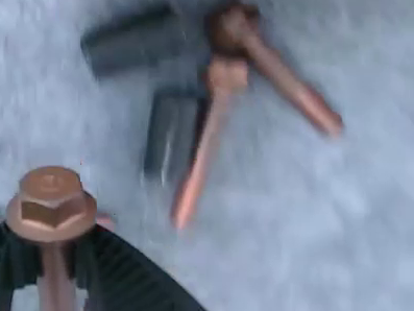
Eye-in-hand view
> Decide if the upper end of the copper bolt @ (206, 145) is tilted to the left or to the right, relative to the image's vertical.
Right.
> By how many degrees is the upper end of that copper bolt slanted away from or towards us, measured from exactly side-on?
Towards by 21°.
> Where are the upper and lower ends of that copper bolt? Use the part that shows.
(235, 58) and (178, 229)
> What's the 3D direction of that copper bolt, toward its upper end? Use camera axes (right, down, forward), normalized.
x=0.29, y=-0.89, z=-0.36
